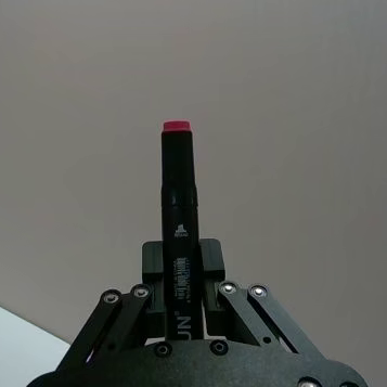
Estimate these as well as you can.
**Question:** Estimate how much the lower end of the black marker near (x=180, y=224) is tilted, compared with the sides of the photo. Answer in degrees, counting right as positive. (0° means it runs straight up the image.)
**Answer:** 3

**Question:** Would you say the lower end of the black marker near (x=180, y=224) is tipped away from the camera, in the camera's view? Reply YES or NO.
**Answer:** NO

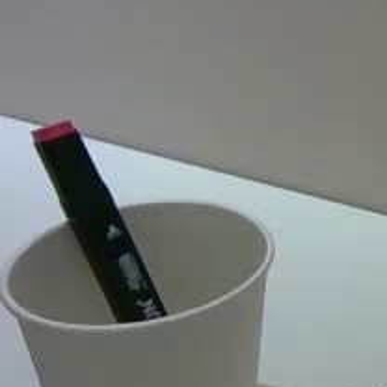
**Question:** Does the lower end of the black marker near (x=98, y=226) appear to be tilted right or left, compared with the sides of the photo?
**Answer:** Right

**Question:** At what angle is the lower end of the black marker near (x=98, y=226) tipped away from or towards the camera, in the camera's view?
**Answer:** 3 degrees away

